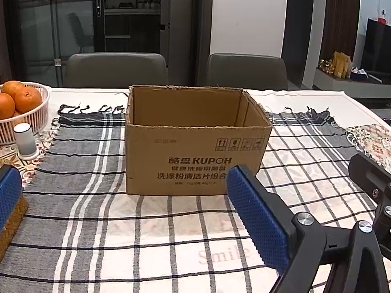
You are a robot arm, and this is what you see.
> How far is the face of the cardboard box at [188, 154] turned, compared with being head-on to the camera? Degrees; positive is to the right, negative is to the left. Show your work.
Normal (right, down, forward): x=0.14, y=0.61, z=-0.78
Result: 9
